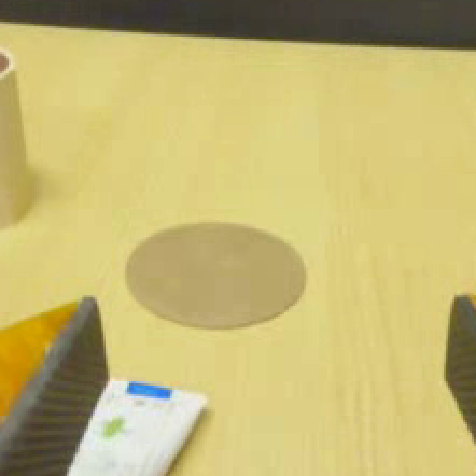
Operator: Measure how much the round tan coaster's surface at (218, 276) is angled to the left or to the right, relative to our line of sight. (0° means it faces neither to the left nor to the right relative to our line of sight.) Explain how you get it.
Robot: Normal (right, down, forward): x=0.01, y=-0.78, z=-0.63
Result: 0 degrees.
